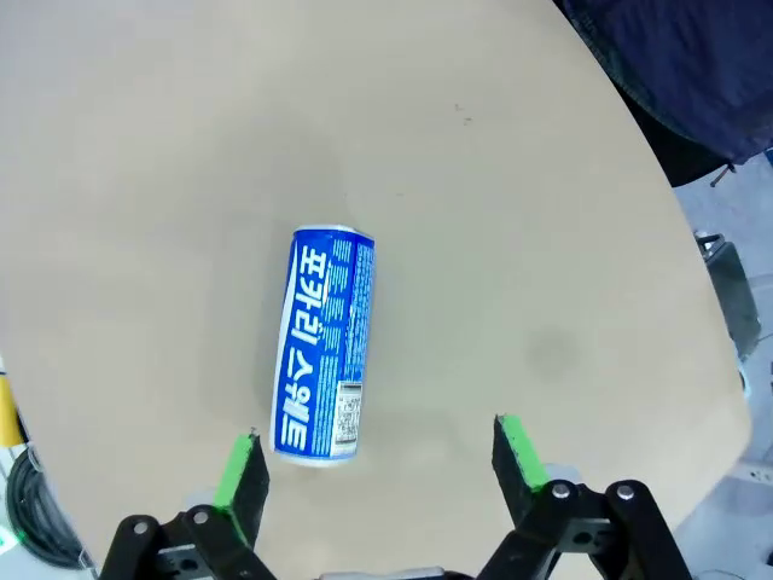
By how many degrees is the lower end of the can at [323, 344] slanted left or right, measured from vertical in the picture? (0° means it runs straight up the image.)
6 degrees left
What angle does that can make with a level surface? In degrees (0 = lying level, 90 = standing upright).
1 degree
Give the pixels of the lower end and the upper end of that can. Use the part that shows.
[312, 464] and [338, 224]
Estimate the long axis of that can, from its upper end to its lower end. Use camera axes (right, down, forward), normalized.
(-0.10, 0.98, -0.14)
